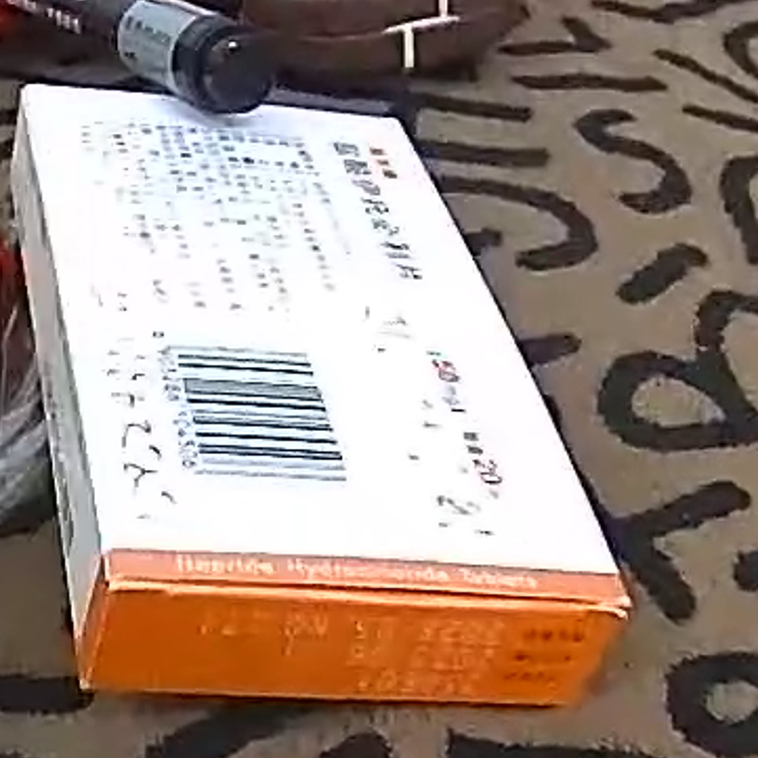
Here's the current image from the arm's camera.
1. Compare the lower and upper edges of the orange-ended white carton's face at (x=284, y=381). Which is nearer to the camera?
Lower.
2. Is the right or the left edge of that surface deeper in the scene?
Right.
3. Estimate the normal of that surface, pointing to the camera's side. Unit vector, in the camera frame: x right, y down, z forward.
(0.18, -0.79, -0.59)
